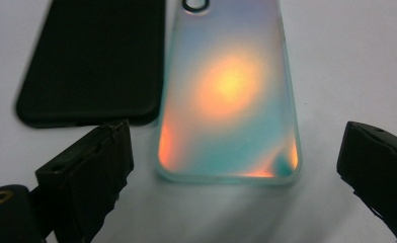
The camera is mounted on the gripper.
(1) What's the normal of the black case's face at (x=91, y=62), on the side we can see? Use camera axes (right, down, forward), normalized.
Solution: (0.00, -0.40, -0.92)
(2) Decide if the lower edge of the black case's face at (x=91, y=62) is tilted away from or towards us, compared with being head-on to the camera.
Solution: towards
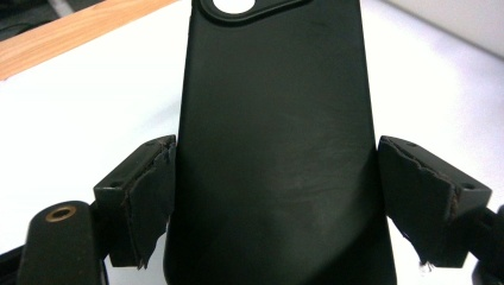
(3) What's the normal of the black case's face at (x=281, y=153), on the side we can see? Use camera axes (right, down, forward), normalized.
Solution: (-0.05, -0.28, -0.96)
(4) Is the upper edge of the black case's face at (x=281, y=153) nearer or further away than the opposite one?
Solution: further away
